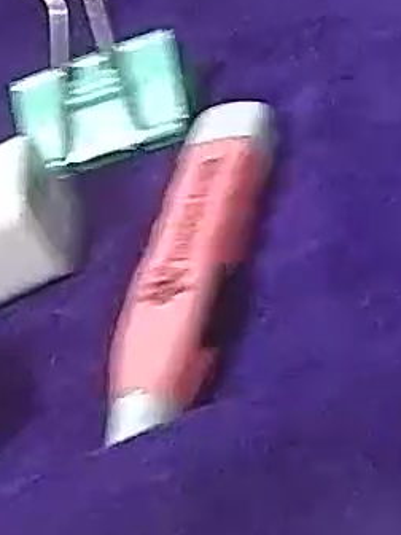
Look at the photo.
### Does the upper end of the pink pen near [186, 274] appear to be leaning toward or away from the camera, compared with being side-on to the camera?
away from the camera

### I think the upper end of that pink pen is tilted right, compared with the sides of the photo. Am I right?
yes

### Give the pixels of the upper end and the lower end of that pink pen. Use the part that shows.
[251, 100] and [132, 452]

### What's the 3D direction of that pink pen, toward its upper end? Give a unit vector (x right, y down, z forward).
[0.24, -0.74, 0.63]

